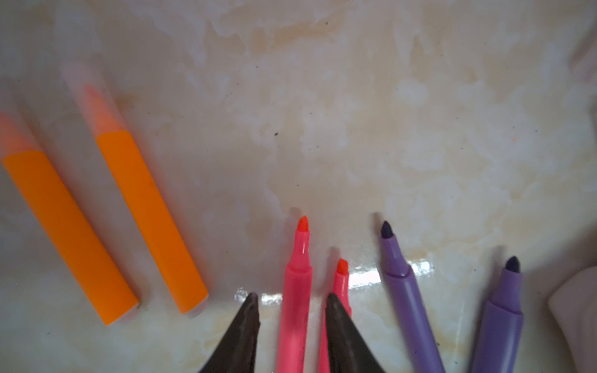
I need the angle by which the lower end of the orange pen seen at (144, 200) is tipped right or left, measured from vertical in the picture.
26 degrees right
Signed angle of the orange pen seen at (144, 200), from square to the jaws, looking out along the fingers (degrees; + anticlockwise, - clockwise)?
28
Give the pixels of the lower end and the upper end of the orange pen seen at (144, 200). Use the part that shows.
(198, 311) and (77, 63)
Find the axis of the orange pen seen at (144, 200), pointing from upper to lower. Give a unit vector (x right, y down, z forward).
(0.44, 0.90, 0.06)
